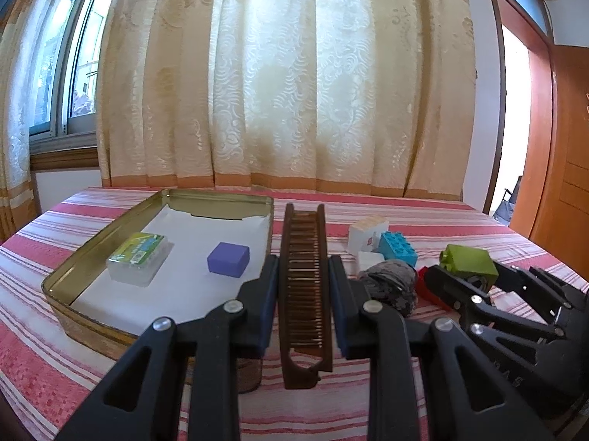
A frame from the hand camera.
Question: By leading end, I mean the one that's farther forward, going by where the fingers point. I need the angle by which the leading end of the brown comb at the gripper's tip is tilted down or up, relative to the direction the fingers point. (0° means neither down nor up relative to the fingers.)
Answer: Up by 32 deg.

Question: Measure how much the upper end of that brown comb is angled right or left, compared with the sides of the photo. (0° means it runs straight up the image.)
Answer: Left by 3 deg.

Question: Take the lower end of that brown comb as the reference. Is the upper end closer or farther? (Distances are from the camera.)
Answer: Farther.

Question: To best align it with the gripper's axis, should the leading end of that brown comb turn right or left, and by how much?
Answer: Turn it right by 3 deg.

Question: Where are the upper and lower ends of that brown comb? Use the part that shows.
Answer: [300, 203] and [310, 388]

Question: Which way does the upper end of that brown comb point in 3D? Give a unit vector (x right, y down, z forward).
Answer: (-0.02, -0.78, 0.62)

